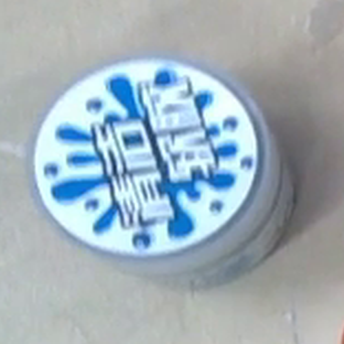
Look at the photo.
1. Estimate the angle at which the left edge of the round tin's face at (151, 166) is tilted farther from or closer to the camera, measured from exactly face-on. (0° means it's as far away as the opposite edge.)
12° farther
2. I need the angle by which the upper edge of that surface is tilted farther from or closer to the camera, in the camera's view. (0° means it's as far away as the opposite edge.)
12° farther
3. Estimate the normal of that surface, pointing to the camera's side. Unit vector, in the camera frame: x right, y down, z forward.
(-0.18, -0.20, -0.96)
